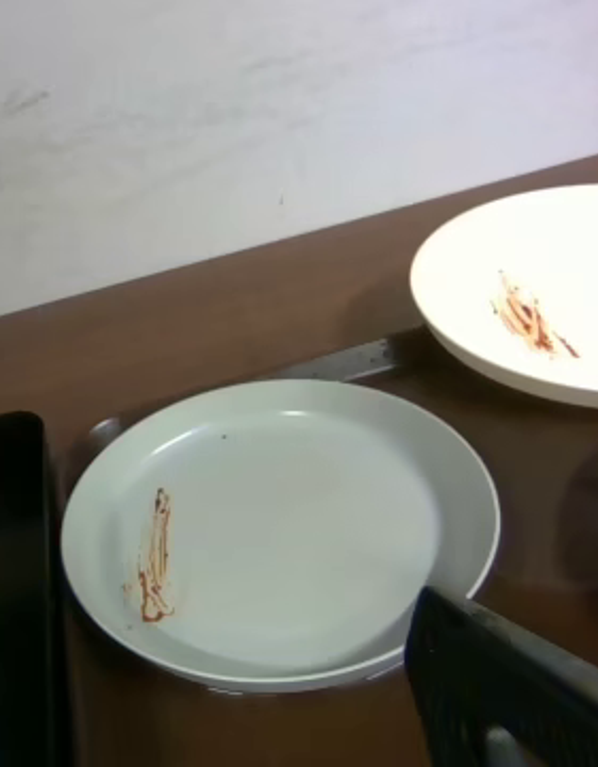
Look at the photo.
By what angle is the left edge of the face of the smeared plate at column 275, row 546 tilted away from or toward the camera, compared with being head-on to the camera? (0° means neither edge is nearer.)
Away by 8°.
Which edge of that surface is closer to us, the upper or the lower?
Lower.
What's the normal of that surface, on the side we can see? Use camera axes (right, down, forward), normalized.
[-0.10, -0.82, -0.56]
